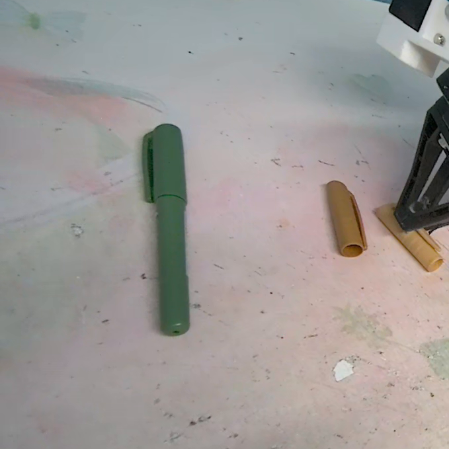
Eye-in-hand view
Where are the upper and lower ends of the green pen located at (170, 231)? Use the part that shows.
(160, 122) and (178, 334)
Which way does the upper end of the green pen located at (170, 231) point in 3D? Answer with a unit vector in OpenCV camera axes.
x=-0.06, y=-0.73, z=0.68
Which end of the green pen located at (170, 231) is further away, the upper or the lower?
upper
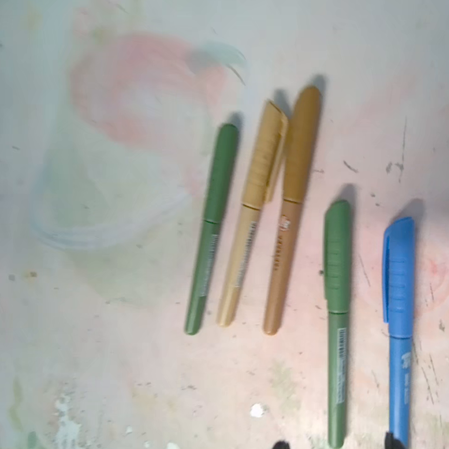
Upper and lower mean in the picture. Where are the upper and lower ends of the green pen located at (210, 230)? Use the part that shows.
(230, 124) and (191, 334)
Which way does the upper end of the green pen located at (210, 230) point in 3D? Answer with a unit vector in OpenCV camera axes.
x=0.21, y=-0.96, z=-0.18
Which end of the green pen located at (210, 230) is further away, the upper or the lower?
lower
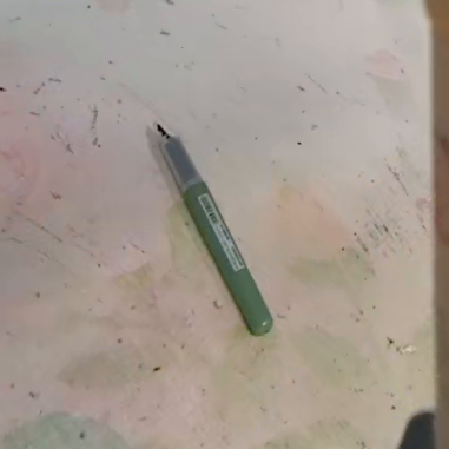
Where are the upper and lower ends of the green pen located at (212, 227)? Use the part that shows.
(159, 123) and (266, 333)
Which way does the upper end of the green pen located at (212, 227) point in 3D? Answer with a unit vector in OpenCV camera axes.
x=-0.44, y=-0.76, z=0.47
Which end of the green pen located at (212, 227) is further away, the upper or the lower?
upper
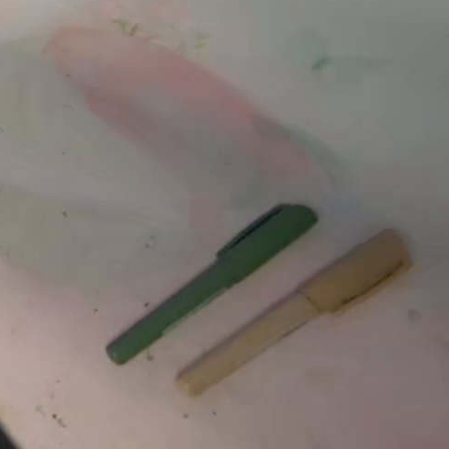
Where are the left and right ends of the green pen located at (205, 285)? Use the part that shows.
(110, 358) and (307, 206)
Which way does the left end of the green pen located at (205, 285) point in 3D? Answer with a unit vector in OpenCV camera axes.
x=-0.69, y=0.63, z=-0.35
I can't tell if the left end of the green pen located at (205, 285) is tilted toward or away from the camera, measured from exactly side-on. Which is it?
toward
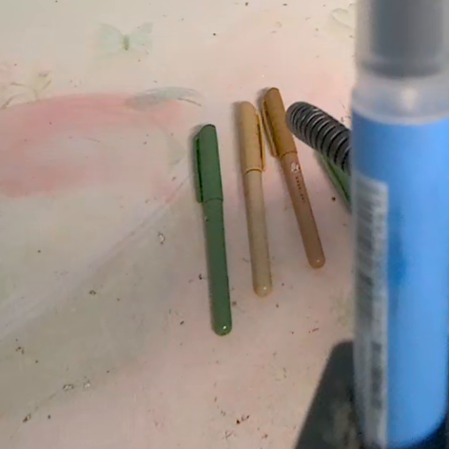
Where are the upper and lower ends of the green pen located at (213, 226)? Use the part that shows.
(202, 124) and (224, 335)
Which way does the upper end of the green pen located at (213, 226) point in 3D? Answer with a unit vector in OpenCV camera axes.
x=-0.15, y=-0.87, z=0.47
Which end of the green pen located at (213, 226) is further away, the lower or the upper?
upper
